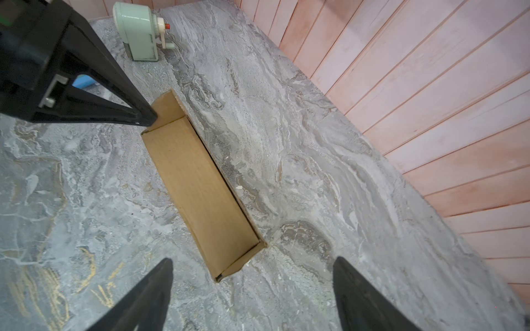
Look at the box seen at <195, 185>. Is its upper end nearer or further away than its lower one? Further away.
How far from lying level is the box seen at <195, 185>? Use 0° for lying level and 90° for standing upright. 3 degrees.
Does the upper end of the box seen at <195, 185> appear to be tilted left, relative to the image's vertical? Yes.
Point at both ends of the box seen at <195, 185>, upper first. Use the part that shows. <150, 98> and <239, 270>
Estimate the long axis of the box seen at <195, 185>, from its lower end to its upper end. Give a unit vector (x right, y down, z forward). (-0.54, -0.83, 0.13)
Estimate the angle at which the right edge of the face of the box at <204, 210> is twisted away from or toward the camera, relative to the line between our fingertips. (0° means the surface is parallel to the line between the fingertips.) 10 degrees away.
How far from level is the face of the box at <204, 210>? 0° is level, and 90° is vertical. 7 degrees.
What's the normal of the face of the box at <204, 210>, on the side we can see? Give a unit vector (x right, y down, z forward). (0.24, -0.33, -0.91)
